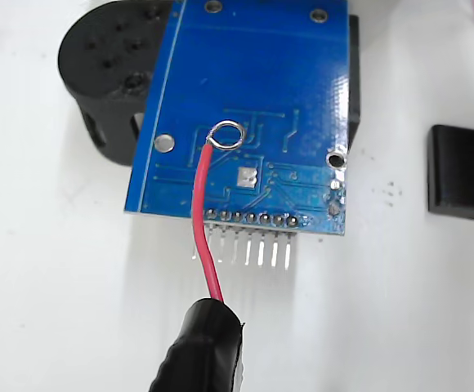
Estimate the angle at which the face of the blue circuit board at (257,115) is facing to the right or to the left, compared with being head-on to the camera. Left by 1 degree.
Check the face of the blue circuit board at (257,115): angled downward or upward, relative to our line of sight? Up.
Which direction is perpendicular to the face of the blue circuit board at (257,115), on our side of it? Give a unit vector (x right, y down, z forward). [-0.04, -0.39, -0.92]
